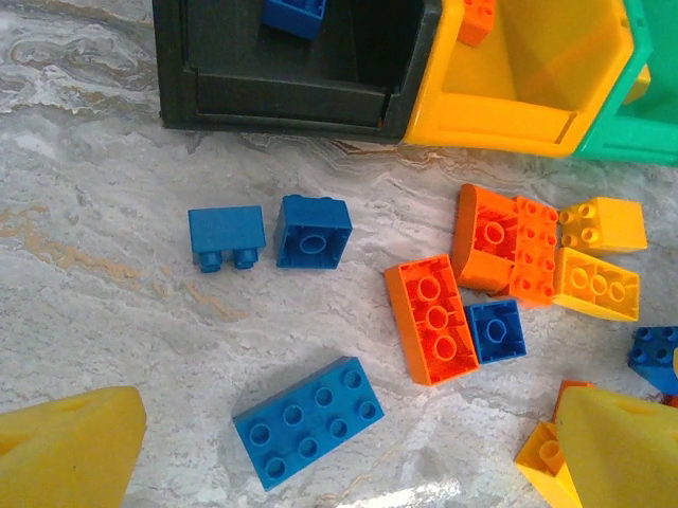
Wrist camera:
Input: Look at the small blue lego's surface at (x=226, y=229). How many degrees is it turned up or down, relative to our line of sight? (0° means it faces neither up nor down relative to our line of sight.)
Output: up by 13°
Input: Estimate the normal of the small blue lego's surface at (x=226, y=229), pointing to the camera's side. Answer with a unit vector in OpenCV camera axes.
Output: x=0.30, y=-0.17, z=-0.94
